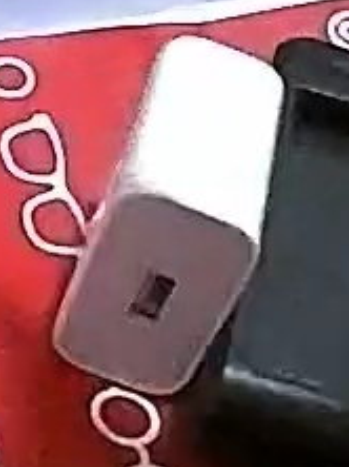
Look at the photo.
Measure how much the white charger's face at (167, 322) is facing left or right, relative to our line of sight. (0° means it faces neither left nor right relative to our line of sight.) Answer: Left by 13°.
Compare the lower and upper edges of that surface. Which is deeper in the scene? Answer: Lower.
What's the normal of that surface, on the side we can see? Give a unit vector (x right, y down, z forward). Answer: (-0.16, 0.57, -0.80)
